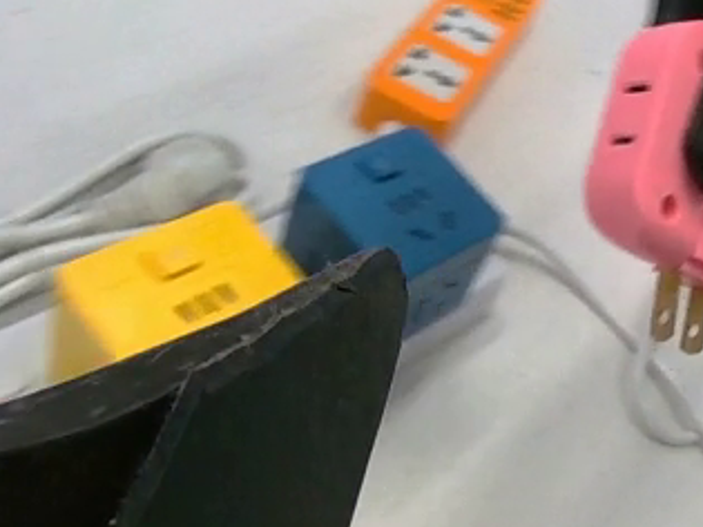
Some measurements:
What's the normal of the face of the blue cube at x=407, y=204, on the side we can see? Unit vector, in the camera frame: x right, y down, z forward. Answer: [0.20, -0.55, -0.81]
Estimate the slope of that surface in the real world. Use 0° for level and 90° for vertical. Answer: 1°
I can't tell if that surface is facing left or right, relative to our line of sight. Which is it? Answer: Right
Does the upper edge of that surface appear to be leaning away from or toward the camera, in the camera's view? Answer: Away
